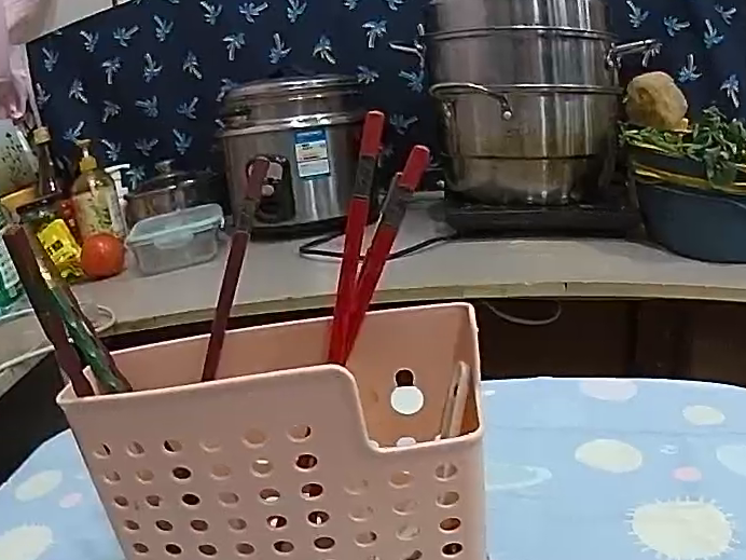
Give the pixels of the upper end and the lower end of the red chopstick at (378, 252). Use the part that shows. (419, 144) and (339, 362)
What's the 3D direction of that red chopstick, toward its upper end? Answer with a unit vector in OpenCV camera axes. (0.33, -0.94, -0.02)
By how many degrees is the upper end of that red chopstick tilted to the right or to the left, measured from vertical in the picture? 20° right.
